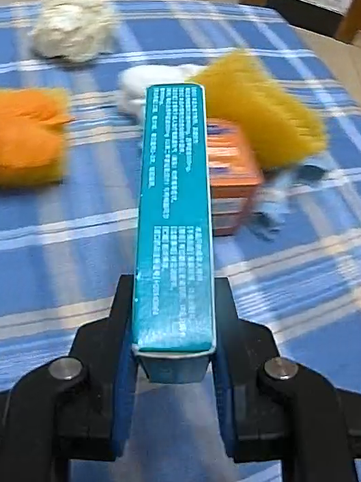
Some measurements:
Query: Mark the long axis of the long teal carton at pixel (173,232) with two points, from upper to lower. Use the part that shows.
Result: (171,81) and (175,383)
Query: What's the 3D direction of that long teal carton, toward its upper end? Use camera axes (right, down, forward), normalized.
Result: x=-0.02, y=-0.90, z=0.44
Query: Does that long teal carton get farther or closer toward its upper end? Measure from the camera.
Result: Farther
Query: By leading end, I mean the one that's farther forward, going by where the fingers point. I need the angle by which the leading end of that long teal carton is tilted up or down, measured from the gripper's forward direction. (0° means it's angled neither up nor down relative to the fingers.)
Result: Up by 40°
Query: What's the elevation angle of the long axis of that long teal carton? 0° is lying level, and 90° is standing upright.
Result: 6°
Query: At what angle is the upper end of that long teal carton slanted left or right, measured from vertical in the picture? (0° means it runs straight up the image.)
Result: Left by 1°
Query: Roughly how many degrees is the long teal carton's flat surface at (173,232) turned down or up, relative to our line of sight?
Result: Up by 27°
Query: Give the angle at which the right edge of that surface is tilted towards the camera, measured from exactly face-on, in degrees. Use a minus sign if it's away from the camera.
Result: -1
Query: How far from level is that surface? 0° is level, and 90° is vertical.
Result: 11°
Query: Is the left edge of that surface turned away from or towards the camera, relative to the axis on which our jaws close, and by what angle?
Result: 0°
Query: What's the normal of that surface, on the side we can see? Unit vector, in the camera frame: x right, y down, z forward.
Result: x=0.02, y=-0.44, z=-0.90
